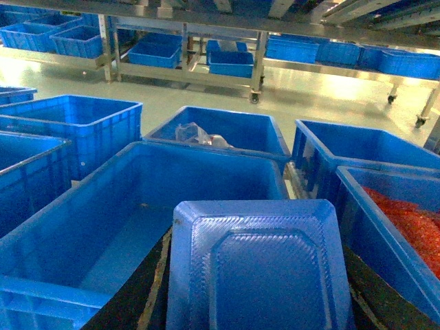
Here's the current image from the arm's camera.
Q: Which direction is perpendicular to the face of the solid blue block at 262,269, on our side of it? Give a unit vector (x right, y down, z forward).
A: x=0.05, y=-0.24, z=-0.97
